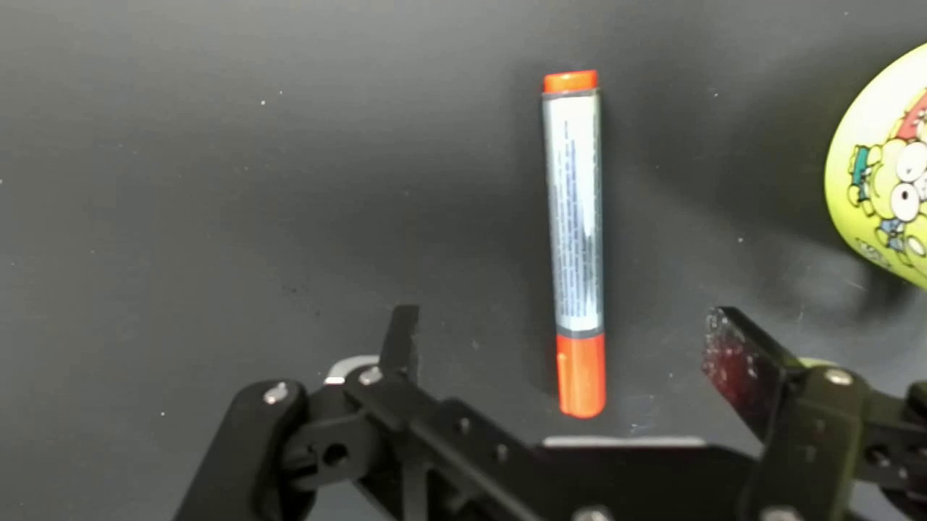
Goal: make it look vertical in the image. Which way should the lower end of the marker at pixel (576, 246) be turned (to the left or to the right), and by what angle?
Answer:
turn it to the left by 3 degrees
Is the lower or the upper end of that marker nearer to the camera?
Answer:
the upper end
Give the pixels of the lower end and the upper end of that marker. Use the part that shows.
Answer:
(585, 417) and (567, 72)
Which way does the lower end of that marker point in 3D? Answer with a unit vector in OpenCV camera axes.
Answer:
[0.11, 0.95, 0.30]
